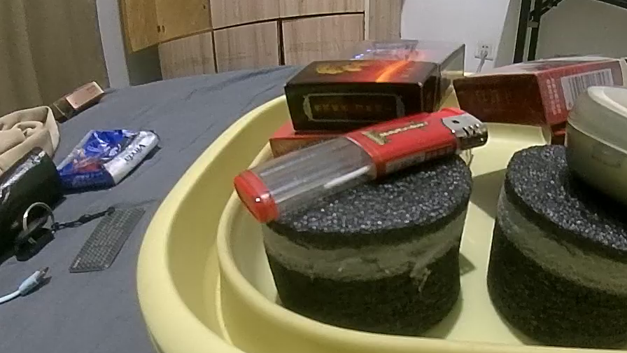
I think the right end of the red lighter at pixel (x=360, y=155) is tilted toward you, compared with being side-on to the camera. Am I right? No.
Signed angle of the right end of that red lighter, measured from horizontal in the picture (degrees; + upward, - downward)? 19
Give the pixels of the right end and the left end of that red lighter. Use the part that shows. (x=484, y=120) and (x=242, y=204)
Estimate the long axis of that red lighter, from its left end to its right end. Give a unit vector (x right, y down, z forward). (0.88, -0.35, 0.31)
